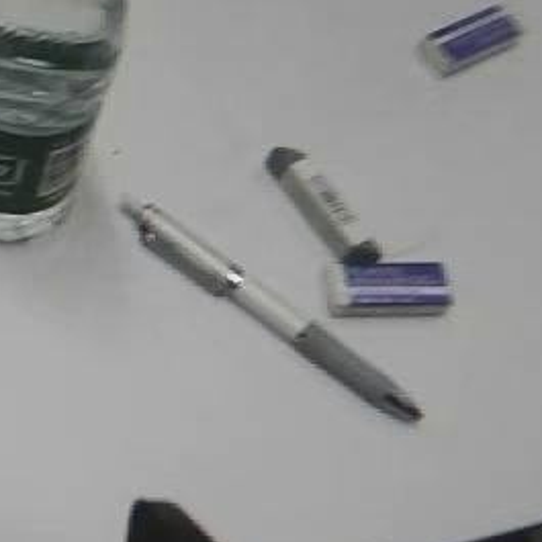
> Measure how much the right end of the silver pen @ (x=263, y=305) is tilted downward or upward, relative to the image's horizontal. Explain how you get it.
Ends: right (x=420, y=418); left (x=122, y=203)
Result: 36 degrees downward
